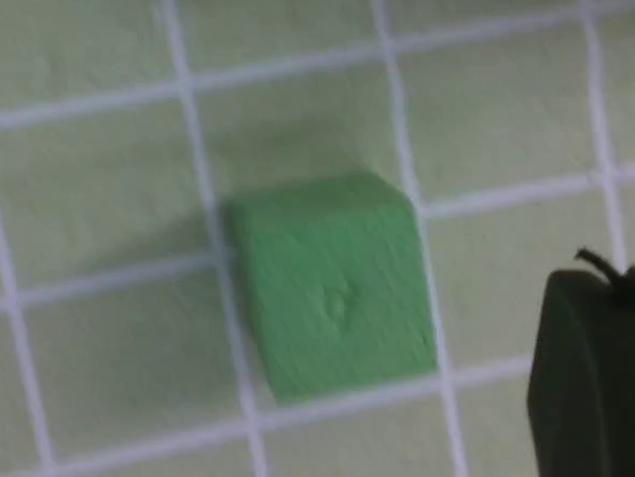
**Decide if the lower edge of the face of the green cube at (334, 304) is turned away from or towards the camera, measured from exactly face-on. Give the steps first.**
Normal (right, down, forward): (0.19, 0.22, -0.96)
Result: Away.

